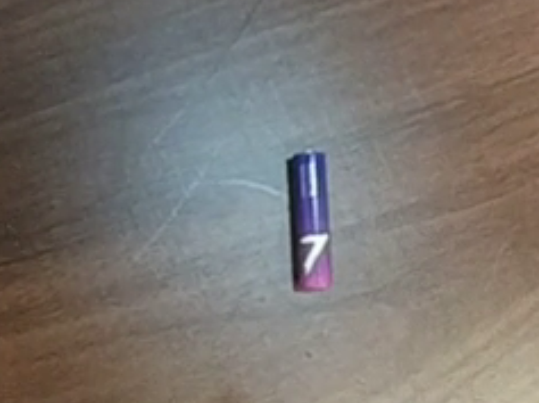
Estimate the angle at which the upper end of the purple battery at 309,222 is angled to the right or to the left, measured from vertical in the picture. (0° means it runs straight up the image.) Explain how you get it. Ends: upper 305,153; lower 313,291
Result: To the left by 3°
